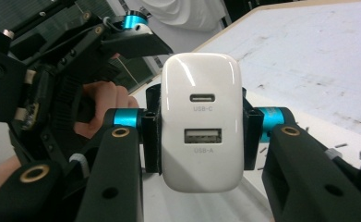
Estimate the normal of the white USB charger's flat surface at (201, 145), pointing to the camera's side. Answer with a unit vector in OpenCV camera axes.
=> [-0.04, -0.04, -1.00]
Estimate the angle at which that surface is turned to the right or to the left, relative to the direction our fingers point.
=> To the left by 4°
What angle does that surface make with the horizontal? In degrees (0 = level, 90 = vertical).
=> 57°
